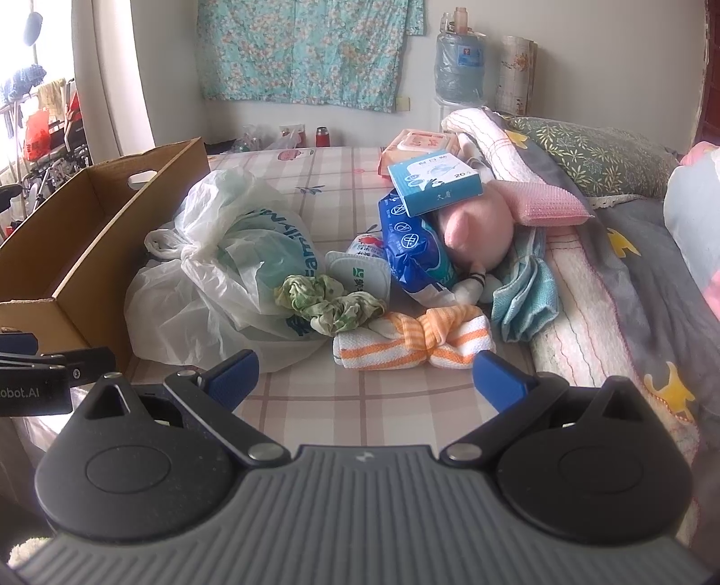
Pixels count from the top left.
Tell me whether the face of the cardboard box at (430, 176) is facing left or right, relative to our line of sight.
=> Left
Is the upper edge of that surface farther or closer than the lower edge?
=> Farther
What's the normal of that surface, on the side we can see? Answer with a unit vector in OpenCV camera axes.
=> x=-0.34, y=-0.77, z=-0.54
